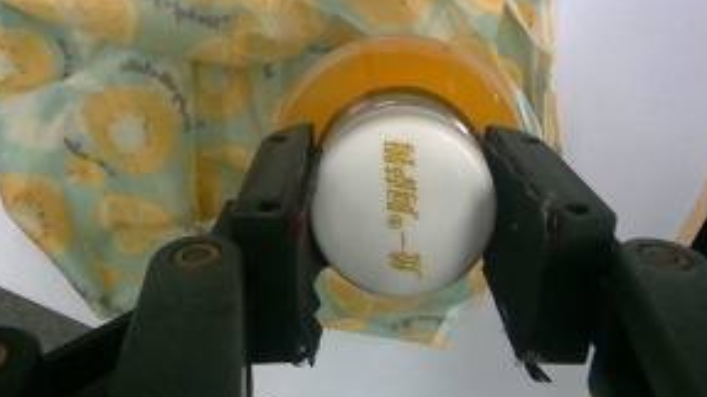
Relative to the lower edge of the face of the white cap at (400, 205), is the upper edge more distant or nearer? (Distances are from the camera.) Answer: Nearer
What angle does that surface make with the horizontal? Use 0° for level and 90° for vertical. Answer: 2°
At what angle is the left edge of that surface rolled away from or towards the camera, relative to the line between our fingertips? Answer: 3° away
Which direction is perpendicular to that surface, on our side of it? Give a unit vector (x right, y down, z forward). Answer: [-0.05, 0.26, -0.96]
